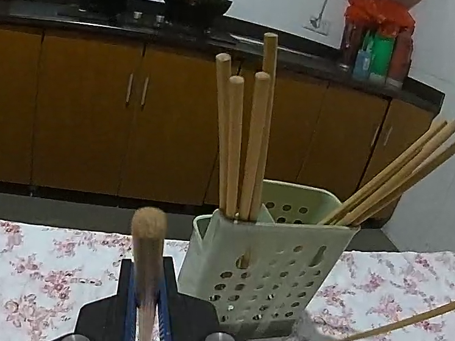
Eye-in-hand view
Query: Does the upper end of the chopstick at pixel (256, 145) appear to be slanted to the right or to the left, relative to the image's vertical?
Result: Right
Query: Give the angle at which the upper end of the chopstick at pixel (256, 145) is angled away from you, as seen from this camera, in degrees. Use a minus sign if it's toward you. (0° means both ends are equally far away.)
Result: -44
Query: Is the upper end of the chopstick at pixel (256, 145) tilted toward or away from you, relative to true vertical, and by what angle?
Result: 24° toward
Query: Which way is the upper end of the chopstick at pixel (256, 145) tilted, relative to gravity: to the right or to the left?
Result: Left
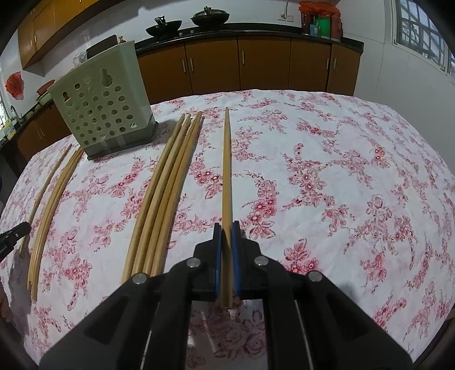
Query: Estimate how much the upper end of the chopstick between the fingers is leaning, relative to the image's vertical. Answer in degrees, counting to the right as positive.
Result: 0
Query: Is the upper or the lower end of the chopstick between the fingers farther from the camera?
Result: Upper
